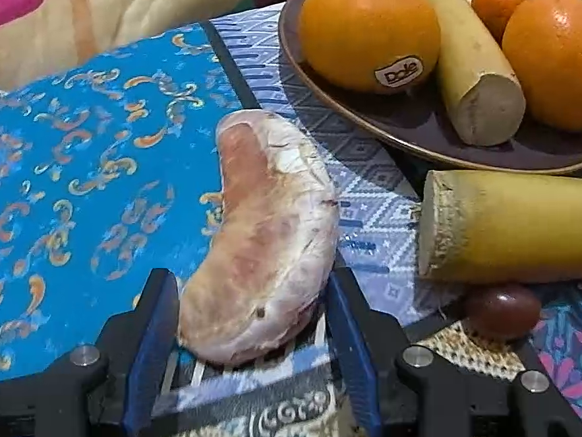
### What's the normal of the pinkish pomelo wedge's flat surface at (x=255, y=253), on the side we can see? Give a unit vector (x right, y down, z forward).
[-0.40, -0.47, -0.79]

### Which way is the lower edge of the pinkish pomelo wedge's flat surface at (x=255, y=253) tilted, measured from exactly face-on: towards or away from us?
towards us

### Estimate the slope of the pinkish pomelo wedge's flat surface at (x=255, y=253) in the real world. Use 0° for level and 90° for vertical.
25 deg

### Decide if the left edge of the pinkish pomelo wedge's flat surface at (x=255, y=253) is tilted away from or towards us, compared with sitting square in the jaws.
away from us

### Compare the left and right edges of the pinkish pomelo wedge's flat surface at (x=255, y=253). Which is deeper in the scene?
the left edge

